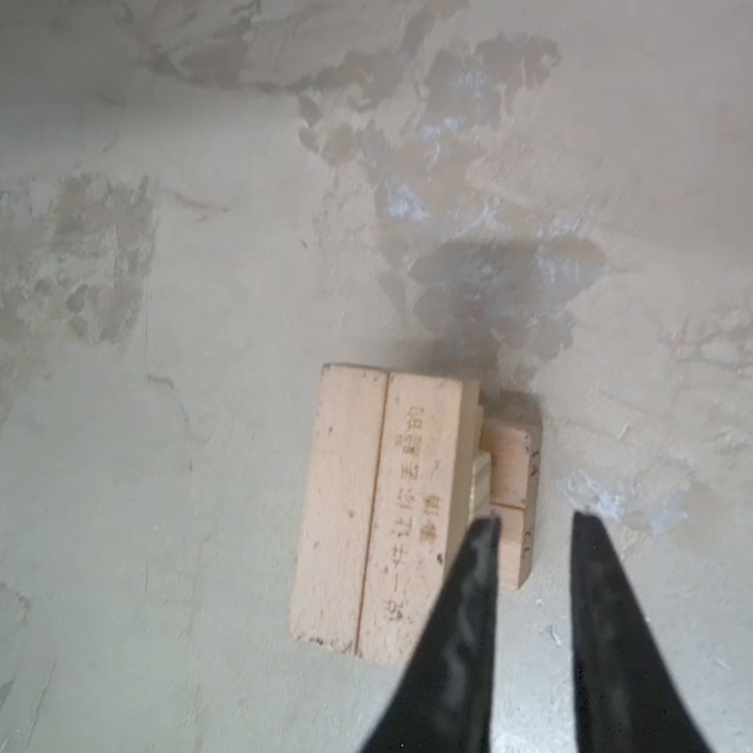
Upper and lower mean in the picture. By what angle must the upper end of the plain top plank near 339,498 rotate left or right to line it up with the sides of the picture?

Turn it 7° left.

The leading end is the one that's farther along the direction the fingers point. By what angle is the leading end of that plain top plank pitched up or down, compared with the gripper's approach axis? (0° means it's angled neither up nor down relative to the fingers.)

54° up.

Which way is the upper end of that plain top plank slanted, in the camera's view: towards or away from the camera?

Towards the camera.

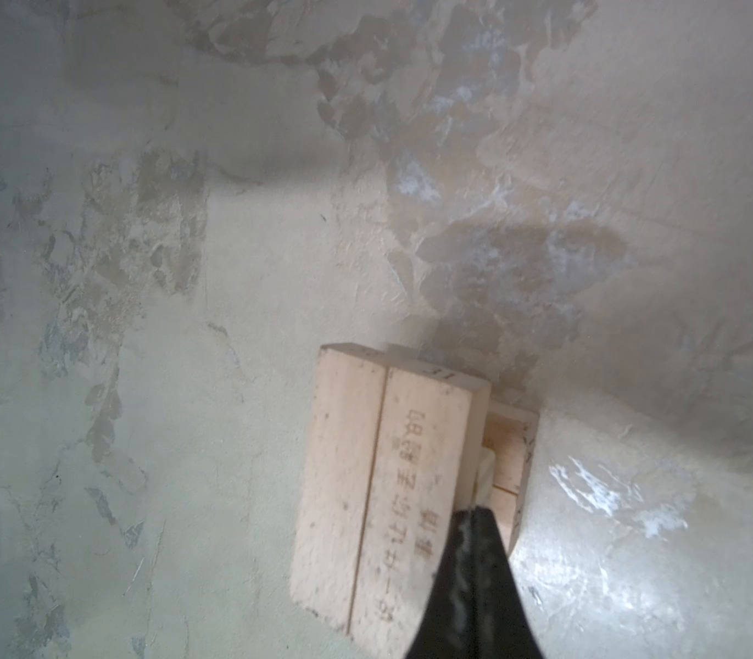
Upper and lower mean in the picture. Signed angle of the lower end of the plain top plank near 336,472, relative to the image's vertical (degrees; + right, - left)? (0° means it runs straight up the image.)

-8

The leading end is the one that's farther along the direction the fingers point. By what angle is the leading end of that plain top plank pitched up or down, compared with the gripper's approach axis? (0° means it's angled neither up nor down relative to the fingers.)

68° up.

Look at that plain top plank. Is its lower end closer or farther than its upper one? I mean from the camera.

Farther.

